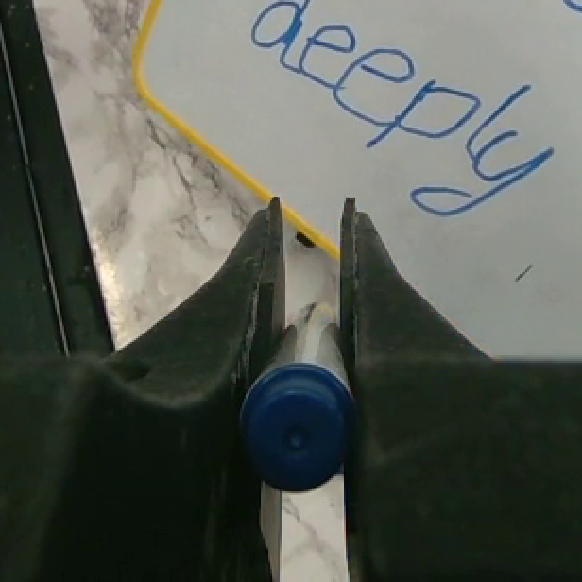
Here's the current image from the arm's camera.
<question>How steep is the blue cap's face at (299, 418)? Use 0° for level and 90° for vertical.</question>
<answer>41 degrees.</answer>
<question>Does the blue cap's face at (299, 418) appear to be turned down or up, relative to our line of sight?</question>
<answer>Down.</answer>
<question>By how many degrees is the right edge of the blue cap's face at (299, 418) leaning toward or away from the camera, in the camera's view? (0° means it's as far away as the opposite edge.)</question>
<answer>Toward by 10 degrees.</answer>
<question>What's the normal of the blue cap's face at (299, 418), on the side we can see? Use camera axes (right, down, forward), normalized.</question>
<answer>(-0.15, 0.43, -0.89)</answer>
